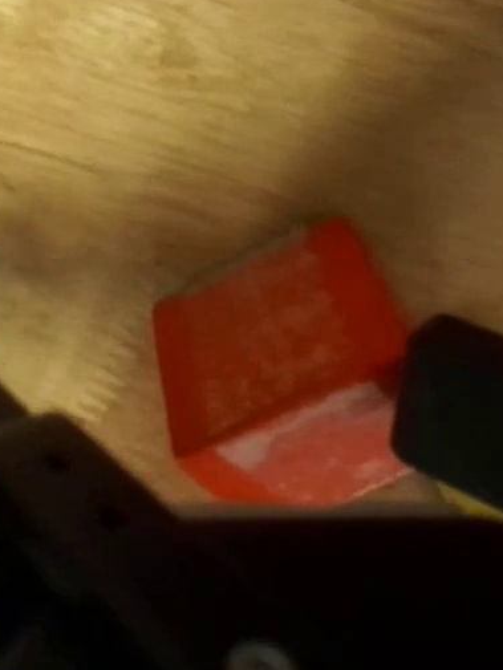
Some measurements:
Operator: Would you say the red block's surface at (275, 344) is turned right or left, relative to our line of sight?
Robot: Left
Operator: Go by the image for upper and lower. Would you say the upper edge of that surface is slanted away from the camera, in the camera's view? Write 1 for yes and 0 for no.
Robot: 1
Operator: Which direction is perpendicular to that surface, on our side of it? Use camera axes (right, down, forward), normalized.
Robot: x=-0.40, y=-0.55, z=-0.73
